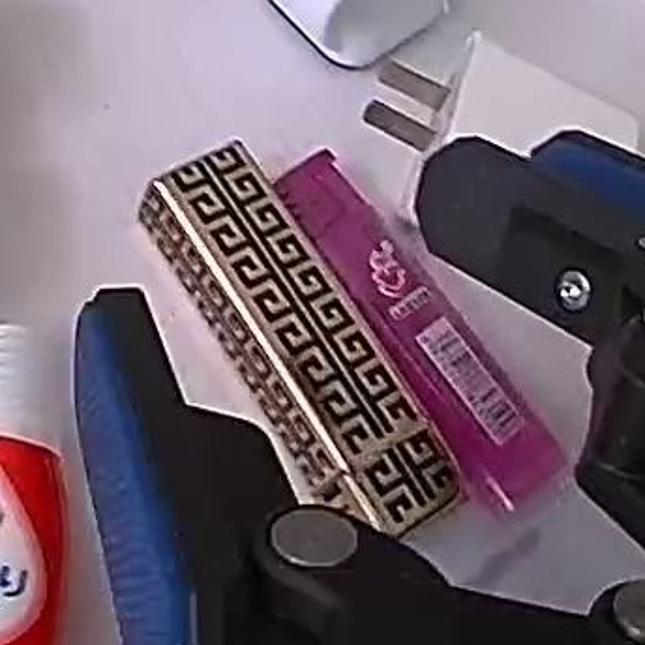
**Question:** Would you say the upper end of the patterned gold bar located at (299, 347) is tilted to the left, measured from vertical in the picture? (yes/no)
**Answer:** Yes

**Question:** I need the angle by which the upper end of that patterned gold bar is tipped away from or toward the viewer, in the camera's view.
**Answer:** Away from the viewer by 10 deg

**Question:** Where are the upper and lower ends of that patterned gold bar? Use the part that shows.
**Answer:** (181, 160) and (413, 533)

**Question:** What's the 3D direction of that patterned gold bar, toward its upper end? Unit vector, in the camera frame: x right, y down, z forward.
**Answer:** (-0.54, -0.83, 0.17)

